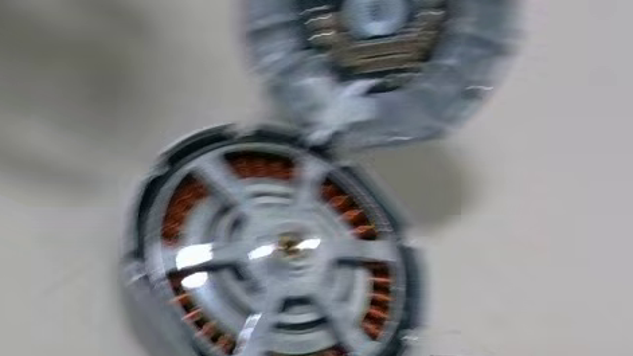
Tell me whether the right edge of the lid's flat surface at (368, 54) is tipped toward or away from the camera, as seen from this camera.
away
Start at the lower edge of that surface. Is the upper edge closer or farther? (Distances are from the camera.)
farther
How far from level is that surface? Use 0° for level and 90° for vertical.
26 deg
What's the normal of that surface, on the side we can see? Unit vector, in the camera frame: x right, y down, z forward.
x=0.09, y=-0.34, z=-0.94
